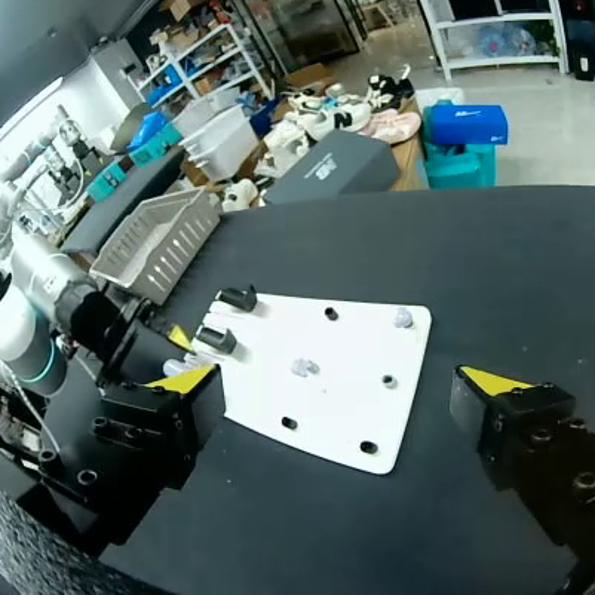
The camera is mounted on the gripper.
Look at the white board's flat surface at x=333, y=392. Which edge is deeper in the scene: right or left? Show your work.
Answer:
Normal (right, down, forward): x=-0.48, y=-0.54, z=-0.69
Result: The left edge
